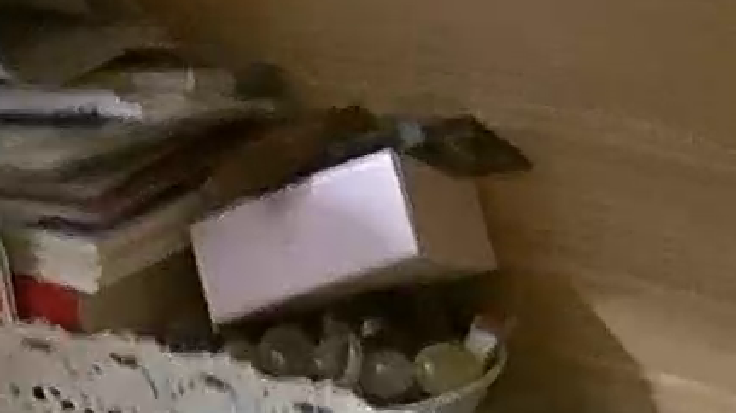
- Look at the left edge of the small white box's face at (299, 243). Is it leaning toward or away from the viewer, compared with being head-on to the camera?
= Away.
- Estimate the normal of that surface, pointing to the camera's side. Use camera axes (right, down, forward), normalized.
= [-0.40, -0.01, -0.92]
